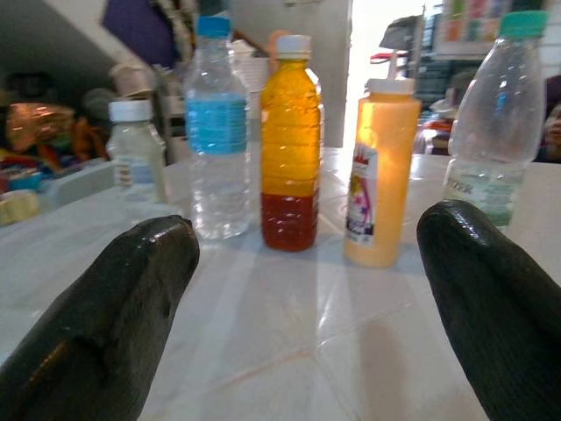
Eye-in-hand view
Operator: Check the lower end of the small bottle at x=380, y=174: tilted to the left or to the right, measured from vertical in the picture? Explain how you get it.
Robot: Ends: lower x=365, y=265; upper x=395, y=78
Result: left
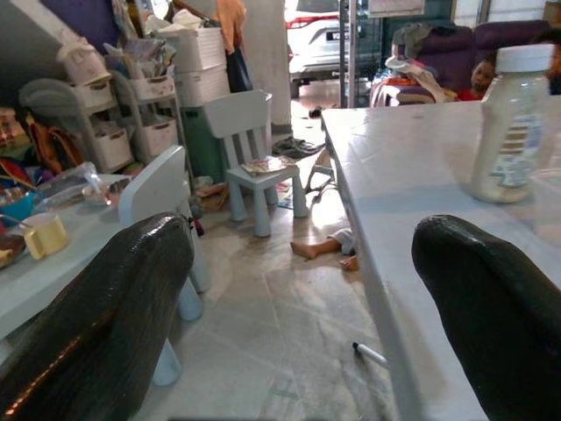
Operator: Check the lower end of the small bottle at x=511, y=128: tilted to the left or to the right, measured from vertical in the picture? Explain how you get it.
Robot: Ends: lower x=499, y=202; upper x=524, y=45
Result: left
